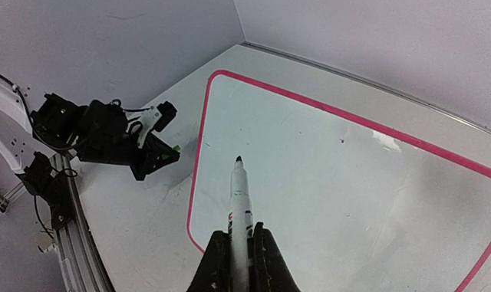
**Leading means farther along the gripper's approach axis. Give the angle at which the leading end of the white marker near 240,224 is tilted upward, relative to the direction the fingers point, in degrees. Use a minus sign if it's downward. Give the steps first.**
Ends: upper 239,156; lower 242,291
Axis, lower to upper (right, down, forward): x=-0.03, y=-0.47, z=0.88
Fingers: x=-0.02, y=-0.57, z=0.82
Result: -7

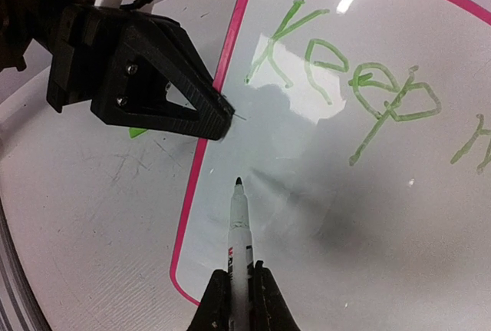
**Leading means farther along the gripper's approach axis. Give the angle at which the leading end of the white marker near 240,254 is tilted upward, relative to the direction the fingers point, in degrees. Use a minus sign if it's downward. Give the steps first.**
Ends: upper 238,177; lower 241,330
Axis, lower to upper (right, down, forward): x=-0.03, y=-0.56, z=0.83
Fingers: x=-0.02, y=-0.51, z=0.86
Result: 4

